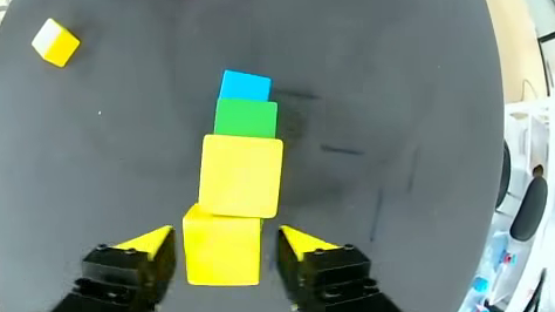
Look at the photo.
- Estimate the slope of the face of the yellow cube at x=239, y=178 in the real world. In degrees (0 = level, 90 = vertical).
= 1°
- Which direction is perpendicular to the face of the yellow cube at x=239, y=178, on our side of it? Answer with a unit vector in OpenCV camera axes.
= (0.10, 0.03, -0.99)
